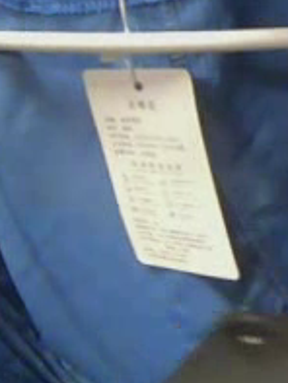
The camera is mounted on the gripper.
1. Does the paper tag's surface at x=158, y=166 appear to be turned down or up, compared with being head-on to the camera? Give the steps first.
Normal (right, down, forward): (-0.57, 0.36, -0.74)
Result: down
